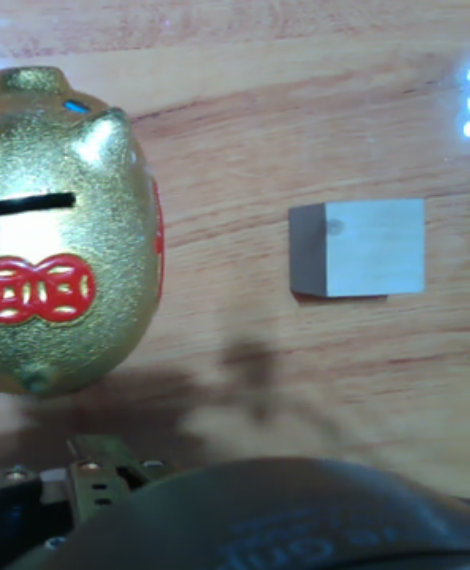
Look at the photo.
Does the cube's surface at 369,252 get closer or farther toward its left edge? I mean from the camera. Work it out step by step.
Normal (right, down, forward): x=0.33, y=0.04, z=-0.94
Result: closer
